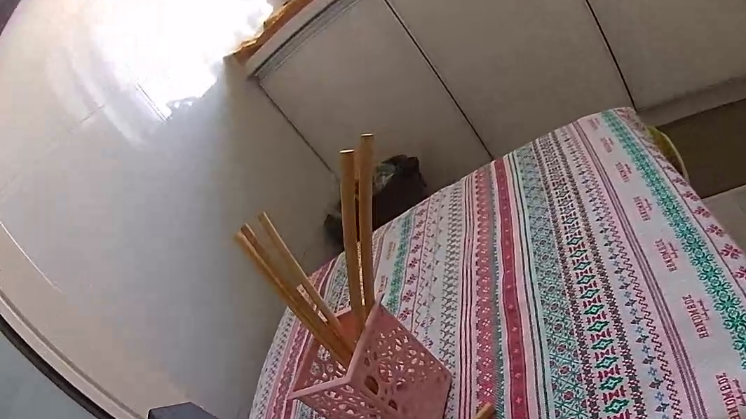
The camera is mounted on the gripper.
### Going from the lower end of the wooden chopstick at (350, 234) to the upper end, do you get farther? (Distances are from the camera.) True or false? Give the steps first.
Ends: upper (346, 149); lower (359, 319)
Axis, lower to upper (right, down, forward): [-0.07, -0.97, -0.22]
Result: False

